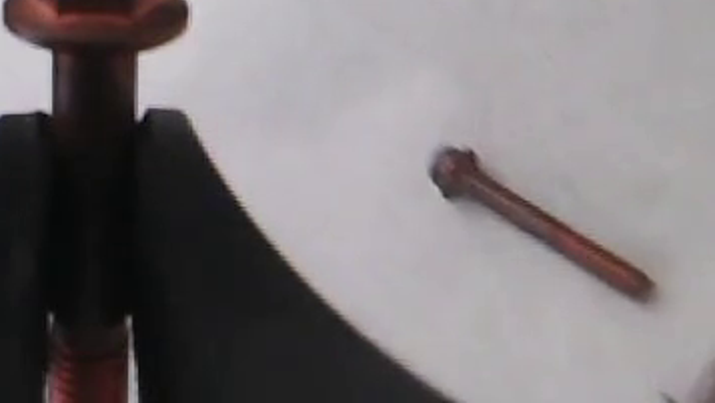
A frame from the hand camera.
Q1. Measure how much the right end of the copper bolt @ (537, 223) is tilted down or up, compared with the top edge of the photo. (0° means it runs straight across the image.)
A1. 32° down.

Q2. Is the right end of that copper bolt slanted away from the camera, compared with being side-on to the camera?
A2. No.

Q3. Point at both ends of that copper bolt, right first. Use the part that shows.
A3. (651, 295) and (433, 158)

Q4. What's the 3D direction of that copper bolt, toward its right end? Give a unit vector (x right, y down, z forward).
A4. (0.67, 0.47, -0.57)

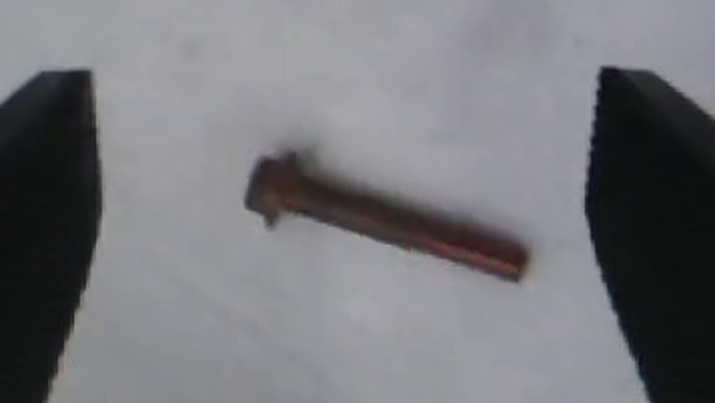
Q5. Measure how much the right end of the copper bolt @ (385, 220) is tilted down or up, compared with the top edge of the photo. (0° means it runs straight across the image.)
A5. 17° down.

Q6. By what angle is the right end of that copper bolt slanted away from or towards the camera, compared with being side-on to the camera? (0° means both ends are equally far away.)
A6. 3° towards.

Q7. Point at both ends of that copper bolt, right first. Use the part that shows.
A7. (525, 265) and (250, 179)

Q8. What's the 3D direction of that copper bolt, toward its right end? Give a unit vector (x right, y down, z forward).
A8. (0.96, 0.28, -0.07)

